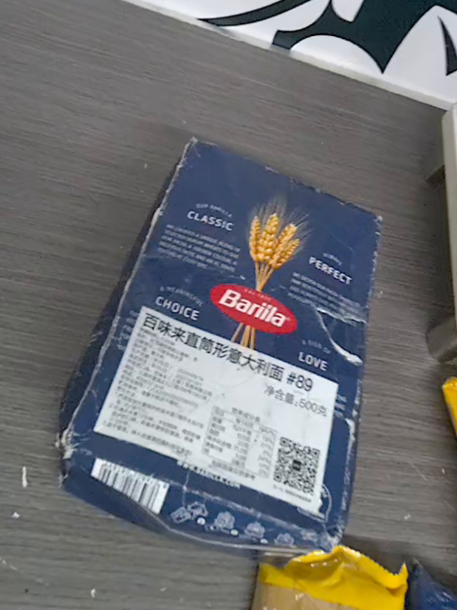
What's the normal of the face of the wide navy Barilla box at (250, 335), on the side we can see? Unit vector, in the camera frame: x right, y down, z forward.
(0.23, -0.40, -0.89)
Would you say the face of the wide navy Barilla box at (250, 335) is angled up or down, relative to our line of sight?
Up.
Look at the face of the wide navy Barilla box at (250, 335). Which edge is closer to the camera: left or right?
Left.
